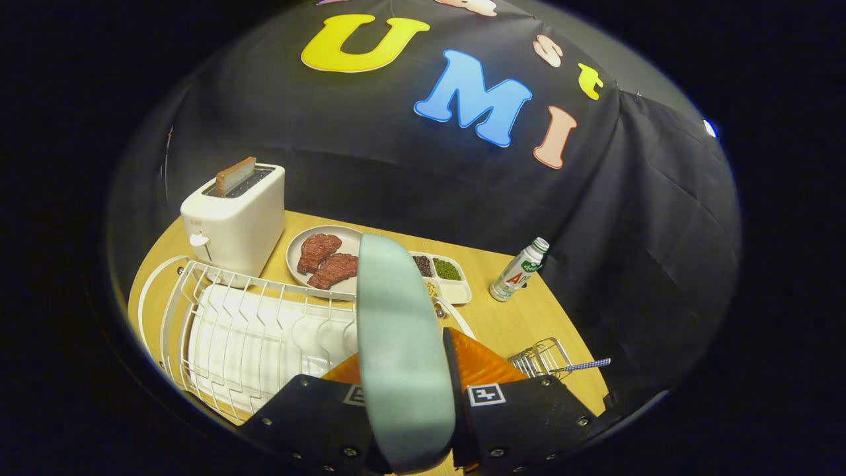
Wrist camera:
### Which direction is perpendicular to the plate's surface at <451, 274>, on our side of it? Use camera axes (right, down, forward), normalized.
x=0.33, y=-0.77, z=-0.54

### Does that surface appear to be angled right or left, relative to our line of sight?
Right

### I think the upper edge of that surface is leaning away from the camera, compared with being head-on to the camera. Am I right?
Yes

